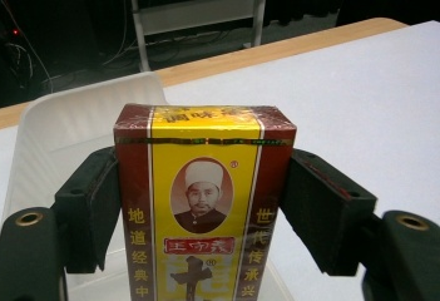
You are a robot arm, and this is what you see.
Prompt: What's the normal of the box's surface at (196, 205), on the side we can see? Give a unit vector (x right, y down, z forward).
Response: (0.15, 0.38, -0.91)

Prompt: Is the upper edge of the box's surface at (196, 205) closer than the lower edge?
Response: yes

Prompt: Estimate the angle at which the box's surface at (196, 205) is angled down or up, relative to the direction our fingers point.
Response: down by 5 deg

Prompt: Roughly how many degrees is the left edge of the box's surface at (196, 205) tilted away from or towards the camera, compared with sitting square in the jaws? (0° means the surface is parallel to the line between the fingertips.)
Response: 0 deg

